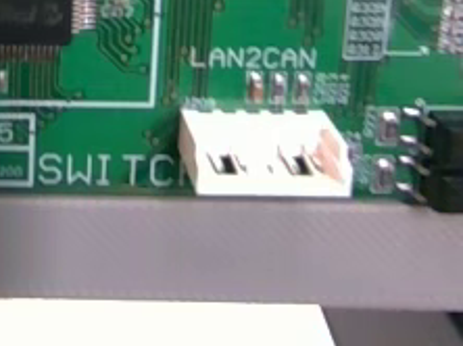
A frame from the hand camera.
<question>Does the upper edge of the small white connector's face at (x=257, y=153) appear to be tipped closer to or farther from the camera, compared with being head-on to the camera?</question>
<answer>Farther</answer>
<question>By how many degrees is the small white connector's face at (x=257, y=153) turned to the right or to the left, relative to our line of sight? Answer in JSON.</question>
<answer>{"direction": "right", "degrees": 18}</answer>
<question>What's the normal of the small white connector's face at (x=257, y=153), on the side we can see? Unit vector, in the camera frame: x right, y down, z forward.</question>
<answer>x=0.25, y=-0.47, z=-0.85</answer>
